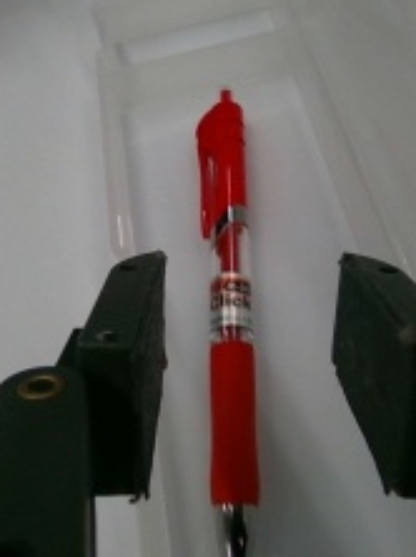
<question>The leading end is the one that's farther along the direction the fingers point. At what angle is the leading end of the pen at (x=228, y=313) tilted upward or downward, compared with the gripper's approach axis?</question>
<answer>Up by 42°.</answer>
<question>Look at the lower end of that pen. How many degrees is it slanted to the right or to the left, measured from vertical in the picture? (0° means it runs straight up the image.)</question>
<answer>Right by 2°.</answer>
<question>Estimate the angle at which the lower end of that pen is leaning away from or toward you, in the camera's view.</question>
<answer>Toward by 29°.</answer>
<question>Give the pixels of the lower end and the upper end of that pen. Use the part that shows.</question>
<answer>(x=238, y=555) and (x=219, y=91)</answer>
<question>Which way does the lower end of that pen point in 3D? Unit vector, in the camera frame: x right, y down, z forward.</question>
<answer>[0.02, 0.88, -0.47]</answer>
